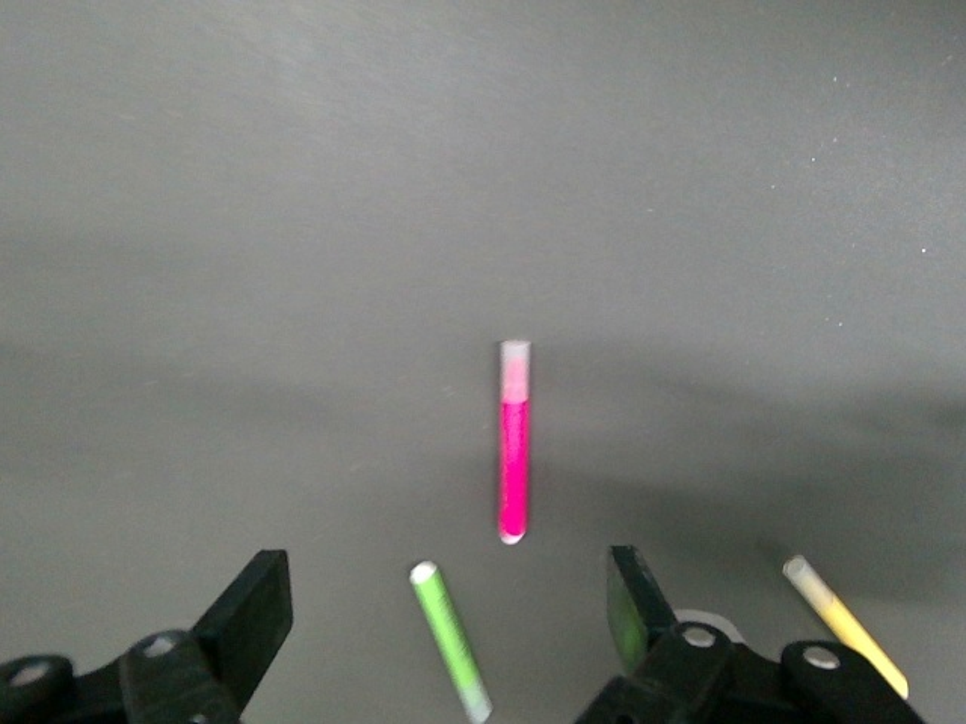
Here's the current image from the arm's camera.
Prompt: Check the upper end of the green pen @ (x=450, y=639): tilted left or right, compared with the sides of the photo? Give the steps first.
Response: Ends: upper (x=419, y=563); lower (x=484, y=723)
Result: left

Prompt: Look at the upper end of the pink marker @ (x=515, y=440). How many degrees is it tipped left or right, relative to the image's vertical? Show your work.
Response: Ends: upper (x=516, y=341); lower (x=513, y=543)
Result: right by 1 degree

